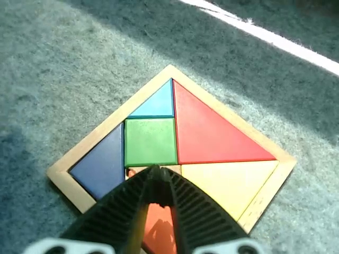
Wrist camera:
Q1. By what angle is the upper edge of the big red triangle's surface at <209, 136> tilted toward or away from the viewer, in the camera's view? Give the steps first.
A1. Normal (right, down, forward): [0.05, -0.41, -0.91]
Result: 23 degrees away

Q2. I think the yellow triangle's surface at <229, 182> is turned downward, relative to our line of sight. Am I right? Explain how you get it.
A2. Normal (right, down, forward): [0.04, -0.39, -0.92]
Result: no

